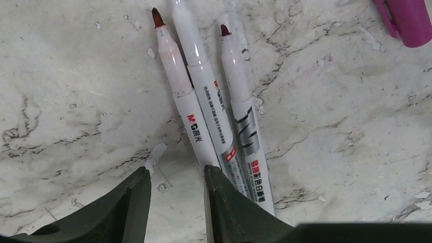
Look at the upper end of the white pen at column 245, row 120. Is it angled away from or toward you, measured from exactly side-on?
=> toward
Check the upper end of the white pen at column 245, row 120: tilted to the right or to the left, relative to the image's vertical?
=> left
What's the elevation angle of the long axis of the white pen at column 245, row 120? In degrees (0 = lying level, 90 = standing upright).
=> 3 degrees
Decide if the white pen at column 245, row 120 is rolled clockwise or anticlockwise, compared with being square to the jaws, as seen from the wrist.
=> anticlockwise
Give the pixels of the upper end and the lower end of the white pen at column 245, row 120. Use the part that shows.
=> column 224, row 24 and column 267, row 216
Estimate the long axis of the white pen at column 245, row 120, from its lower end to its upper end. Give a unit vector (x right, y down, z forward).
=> [-0.24, -0.85, -0.47]
